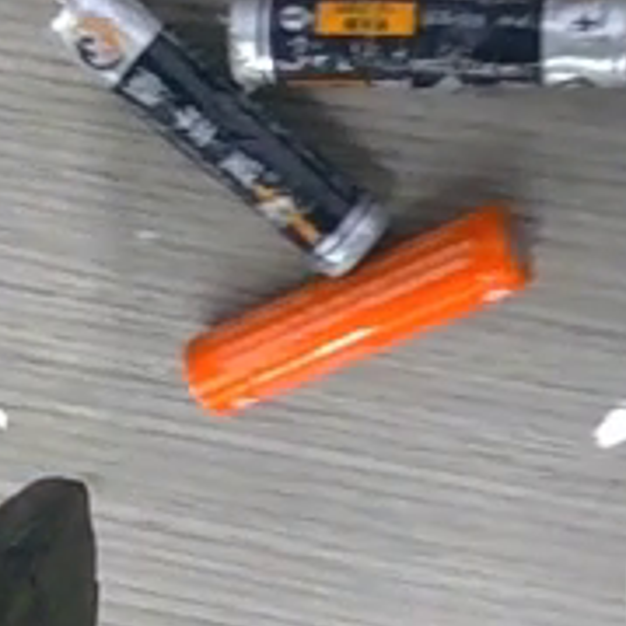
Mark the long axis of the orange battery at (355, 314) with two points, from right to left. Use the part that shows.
(520, 243) and (188, 385)
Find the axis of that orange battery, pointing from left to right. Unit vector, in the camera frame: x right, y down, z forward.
(0.86, -0.37, -0.35)
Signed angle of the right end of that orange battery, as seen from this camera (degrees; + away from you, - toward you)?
-19
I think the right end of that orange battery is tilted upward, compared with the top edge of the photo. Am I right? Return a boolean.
True
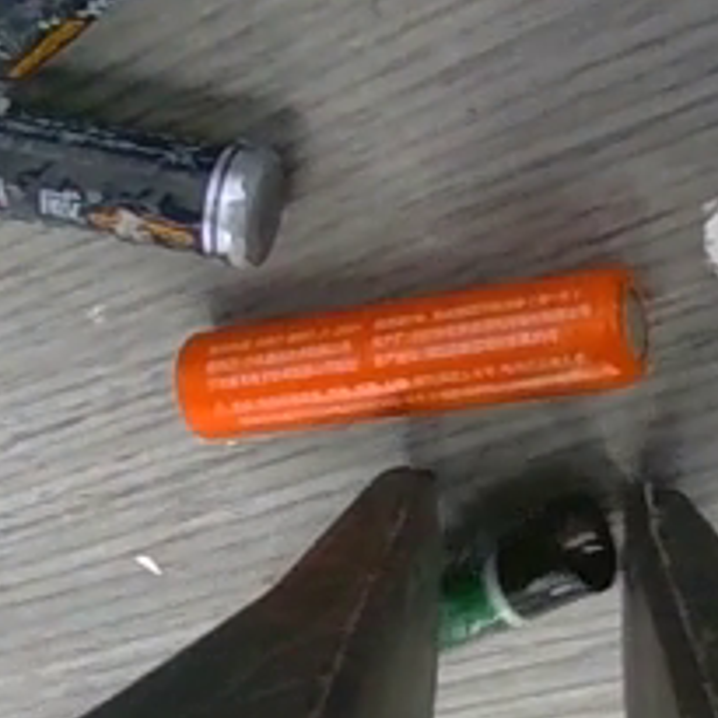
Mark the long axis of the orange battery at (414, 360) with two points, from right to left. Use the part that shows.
(645, 325) and (176, 395)
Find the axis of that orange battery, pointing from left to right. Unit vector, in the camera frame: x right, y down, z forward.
(0.89, -0.13, -0.45)
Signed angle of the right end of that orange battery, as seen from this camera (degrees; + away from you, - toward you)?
-25
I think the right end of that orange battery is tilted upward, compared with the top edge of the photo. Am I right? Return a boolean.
True
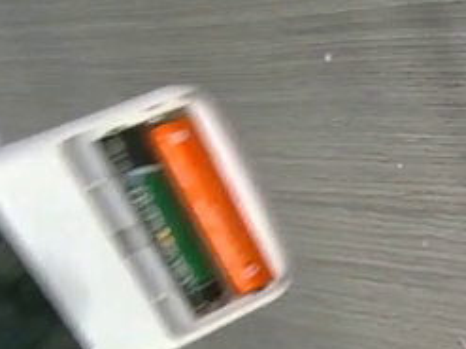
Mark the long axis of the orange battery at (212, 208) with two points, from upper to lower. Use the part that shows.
(162, 120) and (258, 290)
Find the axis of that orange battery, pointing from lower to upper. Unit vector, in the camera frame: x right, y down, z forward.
(-0.44, -0.90, 0.00)
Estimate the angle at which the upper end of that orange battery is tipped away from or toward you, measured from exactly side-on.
2° toward
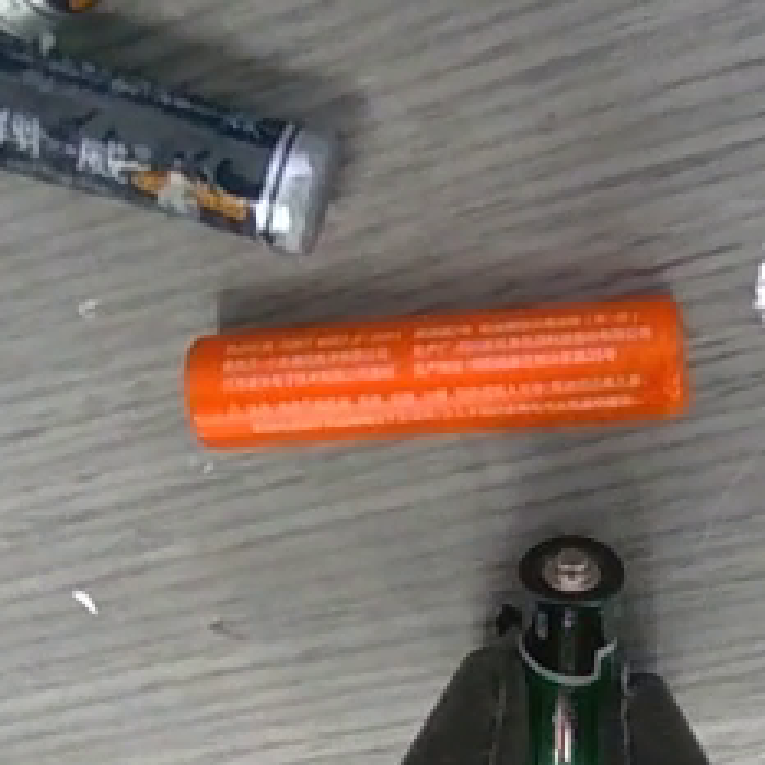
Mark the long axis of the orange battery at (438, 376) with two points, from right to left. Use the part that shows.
(683, 357) and (185, 397)
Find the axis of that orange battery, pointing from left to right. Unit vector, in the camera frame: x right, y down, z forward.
(0.96, -0.09, -0.27)
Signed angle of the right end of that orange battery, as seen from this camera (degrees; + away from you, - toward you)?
-14
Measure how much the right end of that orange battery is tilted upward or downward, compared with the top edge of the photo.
5° up
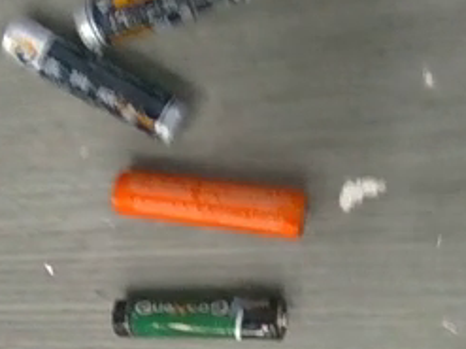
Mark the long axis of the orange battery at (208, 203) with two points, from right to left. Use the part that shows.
(305, 214) and (111, 192)
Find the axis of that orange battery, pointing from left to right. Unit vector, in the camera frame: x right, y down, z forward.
(0.97, 0.11, -0.24)
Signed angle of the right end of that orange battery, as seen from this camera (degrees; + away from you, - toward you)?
-15
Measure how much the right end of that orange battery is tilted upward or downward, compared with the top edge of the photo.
7° down
